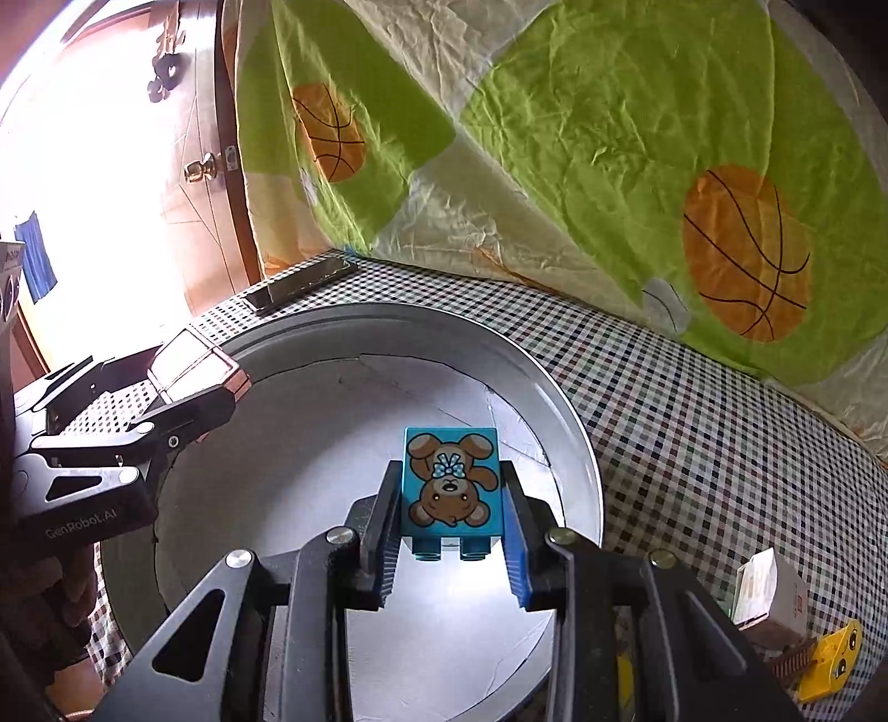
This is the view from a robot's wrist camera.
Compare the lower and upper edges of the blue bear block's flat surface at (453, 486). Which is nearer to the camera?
The lower edge.
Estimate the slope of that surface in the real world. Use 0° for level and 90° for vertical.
14 degrees.
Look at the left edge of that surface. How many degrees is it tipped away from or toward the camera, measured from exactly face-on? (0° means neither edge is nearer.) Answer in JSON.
{"direction": "none", "degrees": 0}
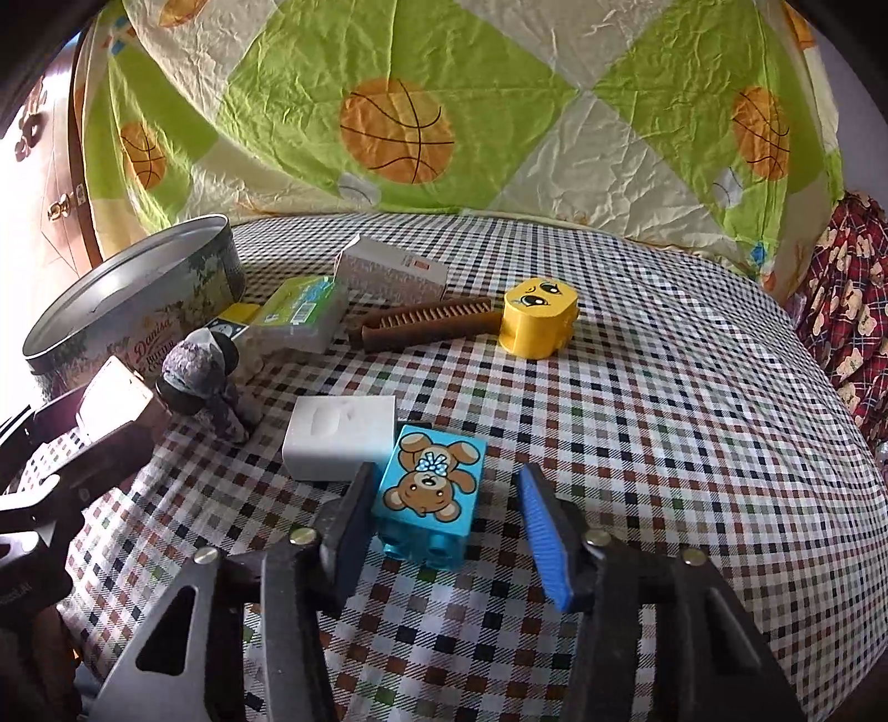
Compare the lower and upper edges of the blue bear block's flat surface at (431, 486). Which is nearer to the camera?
The lower edge.
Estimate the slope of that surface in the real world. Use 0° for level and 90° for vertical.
3 degrees.
